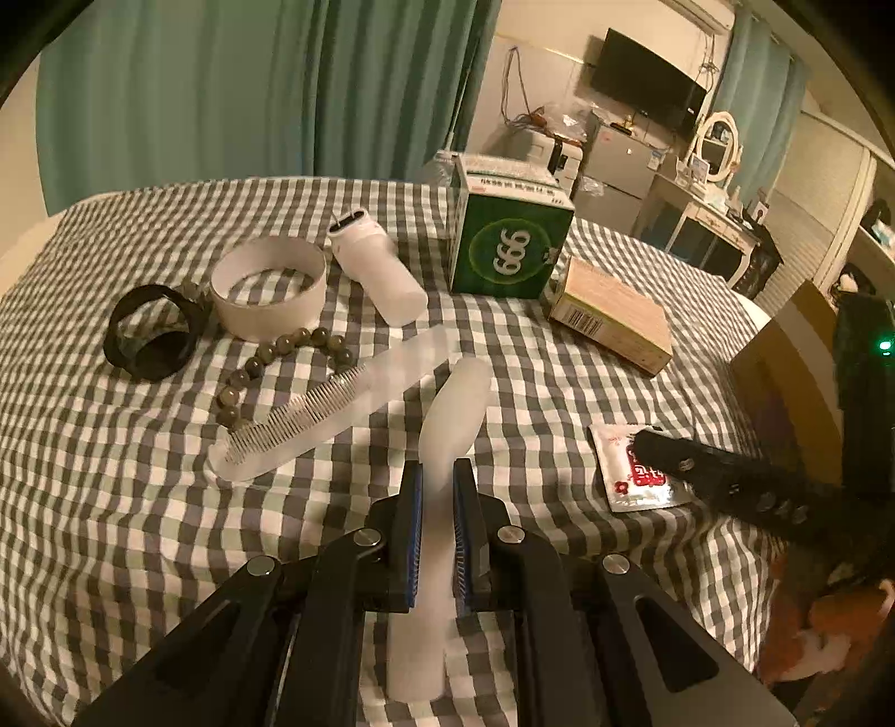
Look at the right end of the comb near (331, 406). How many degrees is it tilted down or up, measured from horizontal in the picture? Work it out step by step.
Ends: right (450, 337); left (216, 477)
Result: 31 degrees up.
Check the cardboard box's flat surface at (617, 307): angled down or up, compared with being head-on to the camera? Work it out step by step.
Normal (right, down, forward): [0.24, -0.62, -0.74]
Result: Up.
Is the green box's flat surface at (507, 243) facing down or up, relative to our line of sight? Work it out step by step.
Normal (right, down, forward): [0.06, 0.81, -0.59]
Result: Down.
